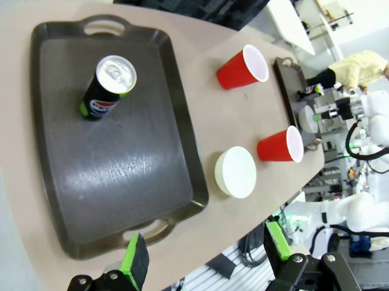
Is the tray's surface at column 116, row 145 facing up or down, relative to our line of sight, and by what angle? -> up by 11°
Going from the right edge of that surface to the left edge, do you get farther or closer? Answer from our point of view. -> closer
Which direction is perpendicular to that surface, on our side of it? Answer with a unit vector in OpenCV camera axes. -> x=0.63, y=-0.17, z=-0.76
